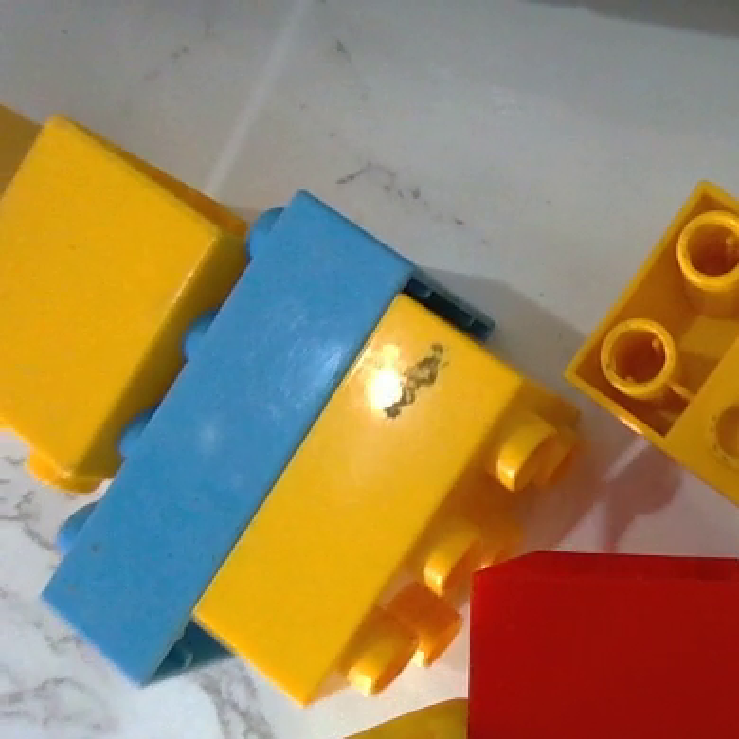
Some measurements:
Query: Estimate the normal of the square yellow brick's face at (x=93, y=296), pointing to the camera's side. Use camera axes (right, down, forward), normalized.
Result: [-0.45, -0.15, -0.88]
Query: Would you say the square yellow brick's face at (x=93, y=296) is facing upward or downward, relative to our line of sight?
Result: Up.
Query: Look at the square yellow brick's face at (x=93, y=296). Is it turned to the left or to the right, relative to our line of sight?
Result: Left.
